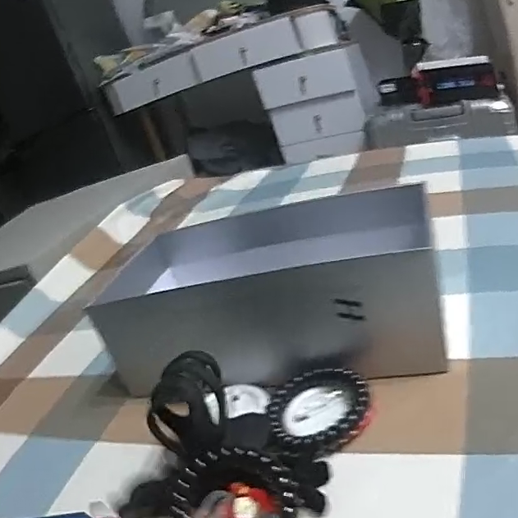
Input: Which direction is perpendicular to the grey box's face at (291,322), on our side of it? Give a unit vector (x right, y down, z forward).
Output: (-0.25, 0.43, -0.87)
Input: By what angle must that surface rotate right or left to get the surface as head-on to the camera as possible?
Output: turn it 14 degrees right
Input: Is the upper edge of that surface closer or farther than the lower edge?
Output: closer
